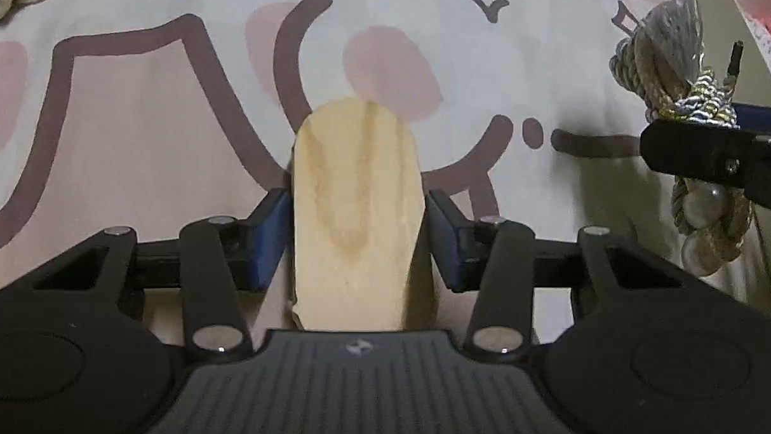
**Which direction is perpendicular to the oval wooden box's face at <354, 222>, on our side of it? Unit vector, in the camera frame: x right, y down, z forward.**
x=0.17, y=-0.35, z=-0.92

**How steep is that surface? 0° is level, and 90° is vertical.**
7°

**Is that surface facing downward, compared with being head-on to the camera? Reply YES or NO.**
NO

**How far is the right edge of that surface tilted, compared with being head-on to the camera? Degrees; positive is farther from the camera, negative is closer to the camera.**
7

